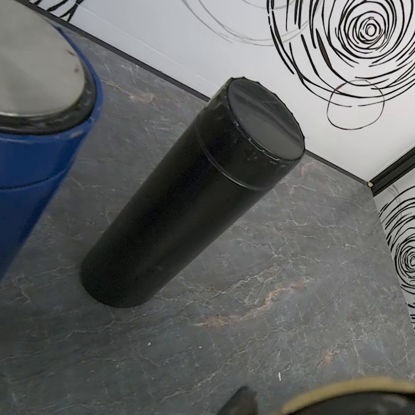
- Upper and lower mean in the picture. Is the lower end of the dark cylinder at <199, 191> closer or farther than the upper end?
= Farther
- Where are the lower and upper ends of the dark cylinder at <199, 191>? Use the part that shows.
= <99, 300> and <282, 102>
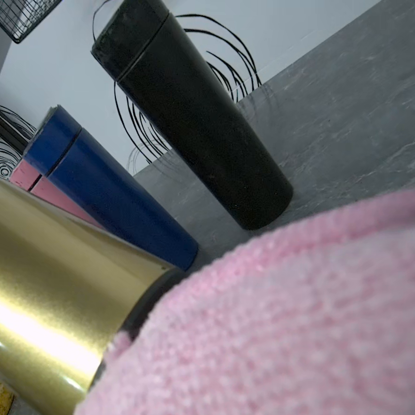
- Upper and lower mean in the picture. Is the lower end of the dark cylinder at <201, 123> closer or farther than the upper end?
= Farther
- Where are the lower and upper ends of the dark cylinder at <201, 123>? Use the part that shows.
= <272, 221> and <117, 8>
